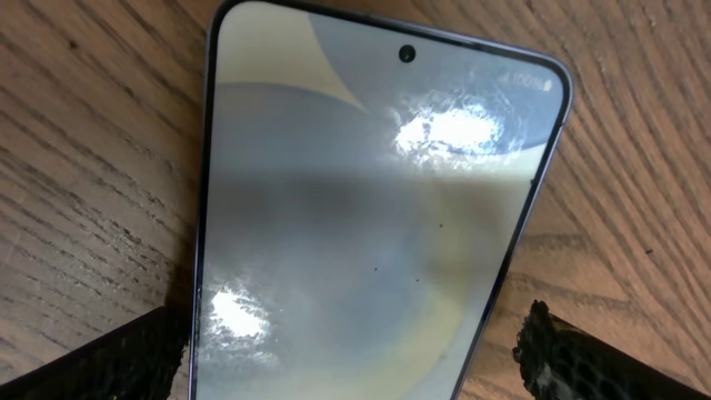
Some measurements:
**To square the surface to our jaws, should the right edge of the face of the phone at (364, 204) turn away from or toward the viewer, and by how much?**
turn it toward the viewer by 4 deg

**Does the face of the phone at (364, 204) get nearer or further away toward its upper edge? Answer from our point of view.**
nearer

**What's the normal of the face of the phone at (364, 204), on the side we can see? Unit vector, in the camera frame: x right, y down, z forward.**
(0.07, 0.35, -0.93)

